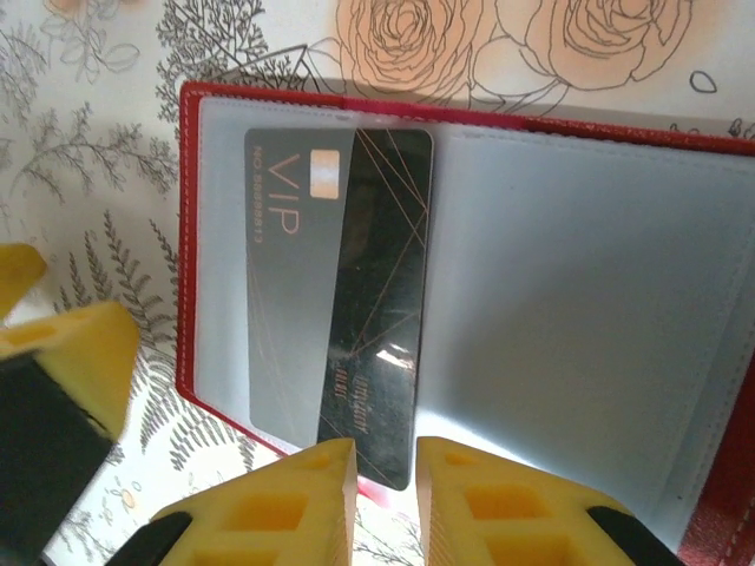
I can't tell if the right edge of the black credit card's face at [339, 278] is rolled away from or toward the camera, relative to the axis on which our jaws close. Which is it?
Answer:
toward
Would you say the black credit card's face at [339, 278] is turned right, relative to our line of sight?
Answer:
no
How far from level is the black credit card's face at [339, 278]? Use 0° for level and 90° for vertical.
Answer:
5°
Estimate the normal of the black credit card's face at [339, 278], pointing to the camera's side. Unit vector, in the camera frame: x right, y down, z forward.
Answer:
(-0.56, 0.10, -0.82)
